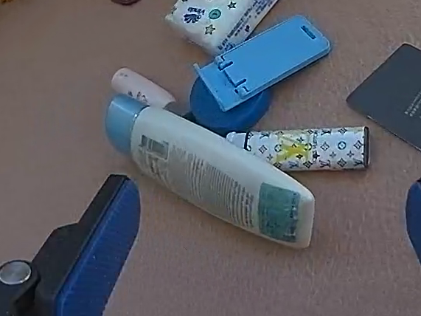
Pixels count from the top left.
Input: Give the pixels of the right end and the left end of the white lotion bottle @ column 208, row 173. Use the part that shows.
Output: column 316, row 230 and column 104, row 111
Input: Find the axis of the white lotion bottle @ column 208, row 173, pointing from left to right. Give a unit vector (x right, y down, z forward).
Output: [0.75, 0.40, -0.53]
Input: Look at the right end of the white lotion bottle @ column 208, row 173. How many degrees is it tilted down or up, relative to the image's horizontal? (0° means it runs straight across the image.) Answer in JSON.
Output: {"direction": "down", "degrees": 29}
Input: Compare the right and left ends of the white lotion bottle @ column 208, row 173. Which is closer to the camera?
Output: right
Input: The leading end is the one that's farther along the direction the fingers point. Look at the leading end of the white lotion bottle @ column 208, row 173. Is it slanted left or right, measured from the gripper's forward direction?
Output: left
